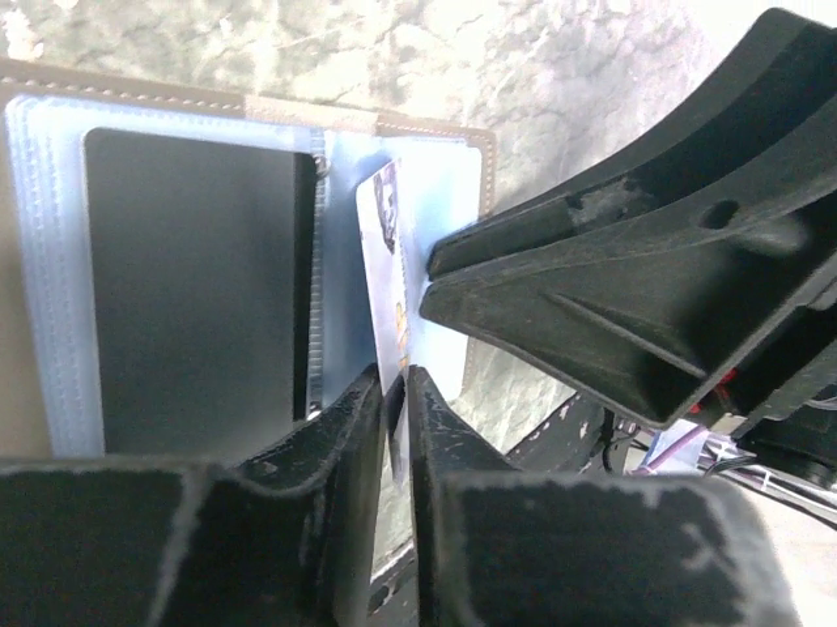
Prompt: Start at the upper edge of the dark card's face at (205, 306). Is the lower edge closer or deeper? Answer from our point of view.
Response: deeper

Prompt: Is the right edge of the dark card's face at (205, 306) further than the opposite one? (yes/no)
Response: yes

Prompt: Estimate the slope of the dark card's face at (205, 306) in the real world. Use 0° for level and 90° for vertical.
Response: 1 degree

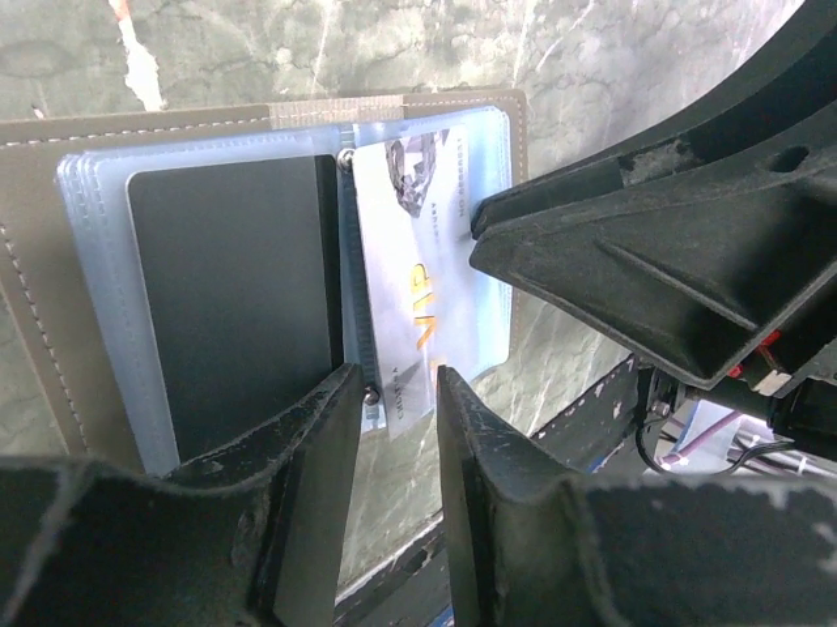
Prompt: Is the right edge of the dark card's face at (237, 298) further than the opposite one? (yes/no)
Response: yes

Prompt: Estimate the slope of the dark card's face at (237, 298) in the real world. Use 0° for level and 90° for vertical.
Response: 4 degrees

